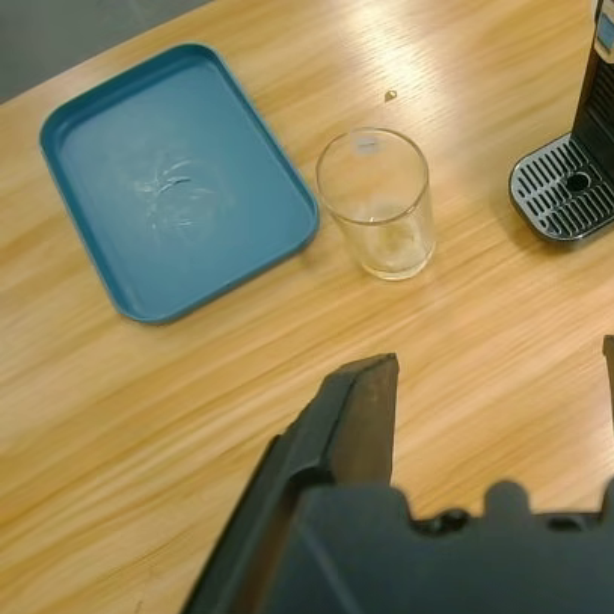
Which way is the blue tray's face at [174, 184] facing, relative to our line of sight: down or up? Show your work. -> Normal (right, down, forward): [-0.34, -0.38, -0.86]
Result: up
